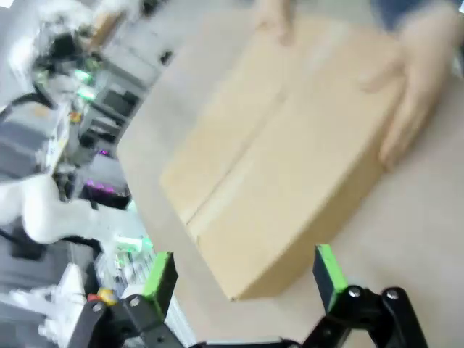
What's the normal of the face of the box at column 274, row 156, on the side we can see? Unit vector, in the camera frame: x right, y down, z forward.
(-0.63, -0.29, -0.72)

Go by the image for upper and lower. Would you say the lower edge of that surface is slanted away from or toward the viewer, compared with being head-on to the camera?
Toward the viewer

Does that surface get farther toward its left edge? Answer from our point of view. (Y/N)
Y

